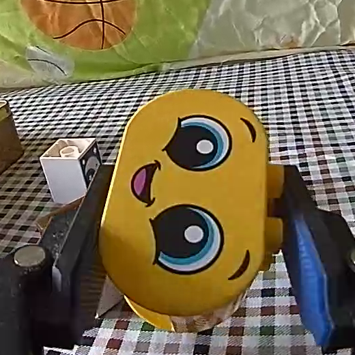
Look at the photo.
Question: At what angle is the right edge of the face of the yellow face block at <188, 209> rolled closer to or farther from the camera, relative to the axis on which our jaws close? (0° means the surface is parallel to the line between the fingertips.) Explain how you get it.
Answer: Normal (right, down, forward): x=-0.04, y=-0.46, z=-0.89
Line between the fingertips: x=1.00, y=0.01, z=-0.04
Result: 0 degrees

